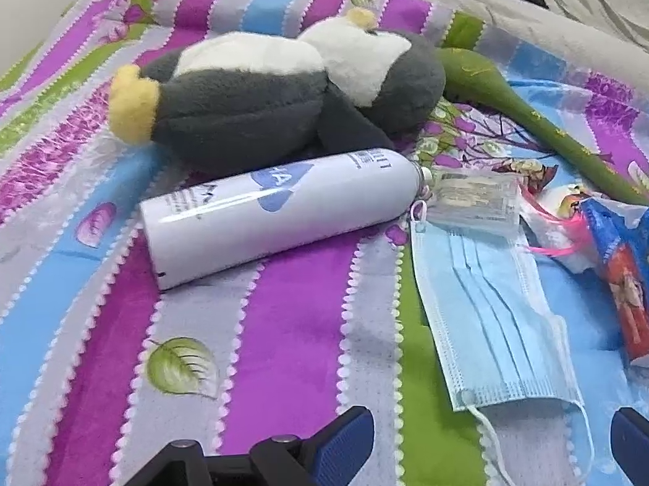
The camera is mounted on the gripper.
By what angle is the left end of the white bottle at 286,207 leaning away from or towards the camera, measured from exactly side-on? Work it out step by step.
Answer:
Ends: left 149,251; right 427,173
Axis, right to left (right, down, forward): x=-0.88, y=0.26, z=-0.40
Result: Towards the camera by 22 degrees.
